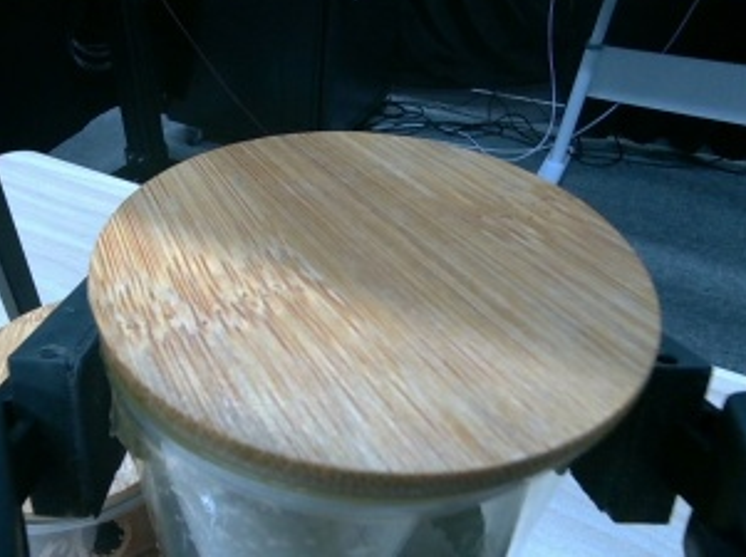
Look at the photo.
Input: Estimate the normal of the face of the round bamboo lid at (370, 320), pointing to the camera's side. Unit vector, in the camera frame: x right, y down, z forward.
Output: [0.11, -0.77, -0.63]
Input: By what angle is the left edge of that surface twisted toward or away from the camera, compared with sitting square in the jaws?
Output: 0°.
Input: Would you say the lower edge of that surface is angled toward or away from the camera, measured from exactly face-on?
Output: Toward.
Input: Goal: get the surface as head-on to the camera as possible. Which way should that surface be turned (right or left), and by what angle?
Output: Turn it 10° left.
